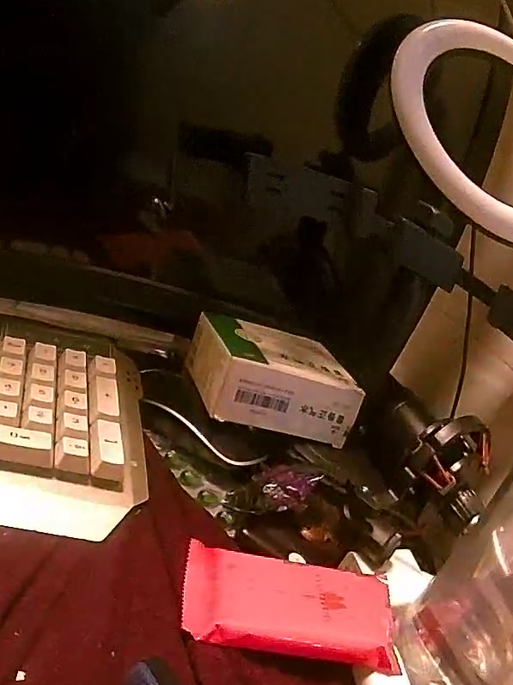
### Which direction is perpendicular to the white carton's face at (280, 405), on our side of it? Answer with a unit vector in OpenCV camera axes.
(0.32, 0.38, -0.87)

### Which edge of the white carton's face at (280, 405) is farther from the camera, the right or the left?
Right

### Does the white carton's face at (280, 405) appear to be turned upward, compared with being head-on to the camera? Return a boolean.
False

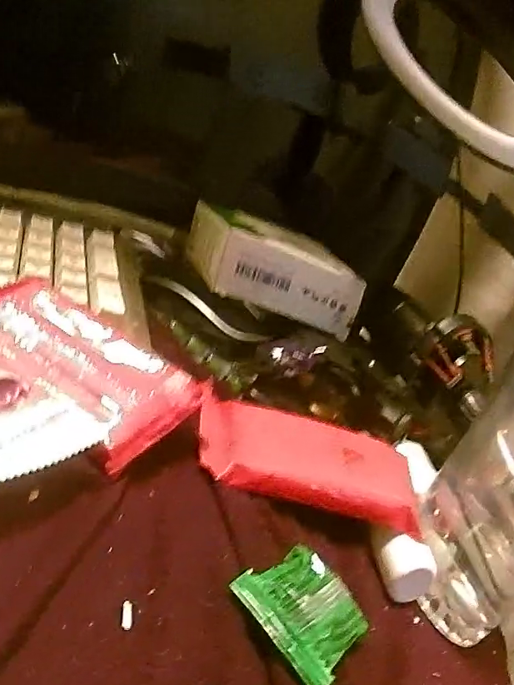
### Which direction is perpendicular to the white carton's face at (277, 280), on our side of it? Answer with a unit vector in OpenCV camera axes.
(0.30, 0.42, -0.86)

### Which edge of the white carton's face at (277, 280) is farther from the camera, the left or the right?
Right

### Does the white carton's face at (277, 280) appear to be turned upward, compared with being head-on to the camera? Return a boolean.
False

